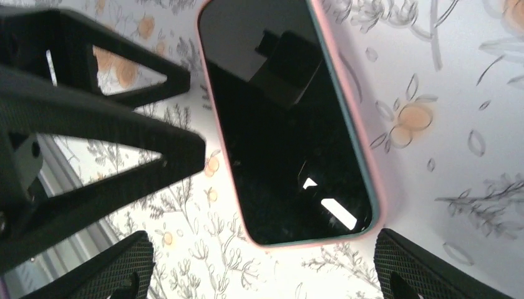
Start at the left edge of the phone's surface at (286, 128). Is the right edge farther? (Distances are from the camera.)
No.
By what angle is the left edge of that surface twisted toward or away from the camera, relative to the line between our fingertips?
28 degrees away.
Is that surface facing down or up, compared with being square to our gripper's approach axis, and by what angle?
26 degrees up.
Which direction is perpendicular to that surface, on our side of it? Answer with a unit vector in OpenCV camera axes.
[-0.50, -0.02, -0.87]
